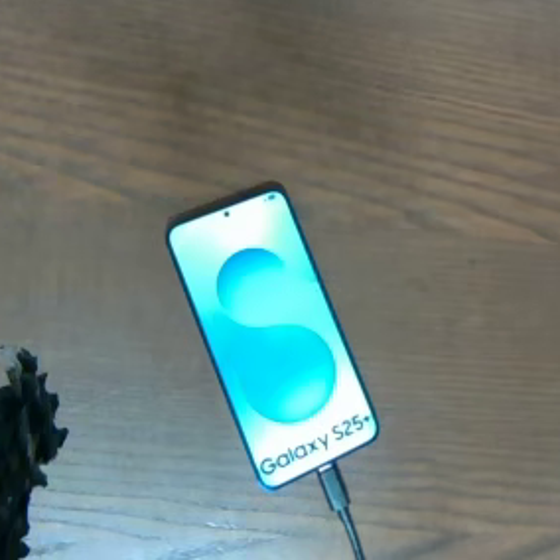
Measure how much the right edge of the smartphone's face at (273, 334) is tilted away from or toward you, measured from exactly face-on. 8 deg away.
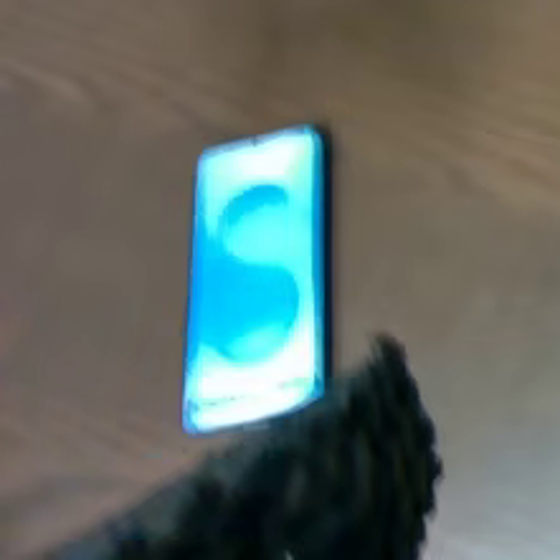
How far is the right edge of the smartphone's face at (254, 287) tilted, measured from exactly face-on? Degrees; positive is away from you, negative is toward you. -40
